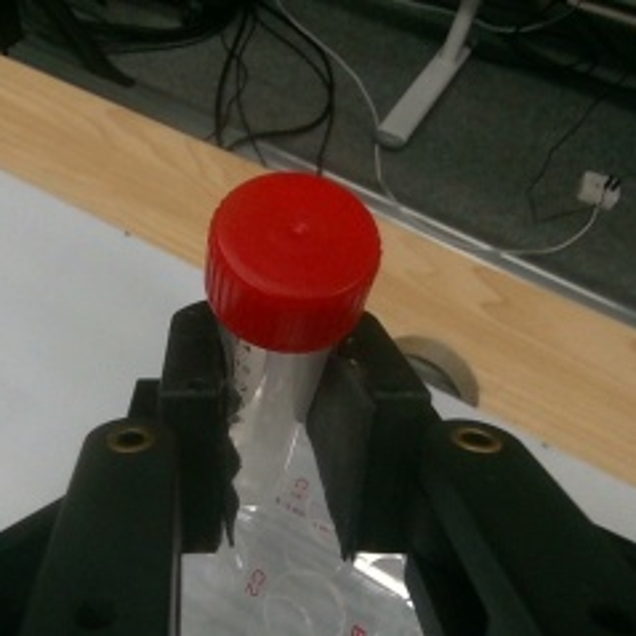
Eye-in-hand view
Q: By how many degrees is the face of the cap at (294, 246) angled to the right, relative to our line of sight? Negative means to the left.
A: 7
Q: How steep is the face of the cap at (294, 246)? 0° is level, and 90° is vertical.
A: 5 deg.
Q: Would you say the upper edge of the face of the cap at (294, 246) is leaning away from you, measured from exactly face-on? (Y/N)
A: Y
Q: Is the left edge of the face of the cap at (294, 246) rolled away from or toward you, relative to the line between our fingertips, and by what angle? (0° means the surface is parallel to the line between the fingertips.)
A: 2 deg away.
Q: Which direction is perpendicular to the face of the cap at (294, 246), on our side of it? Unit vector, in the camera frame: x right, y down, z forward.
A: x=0.13, y=-0.50, z=-0.85
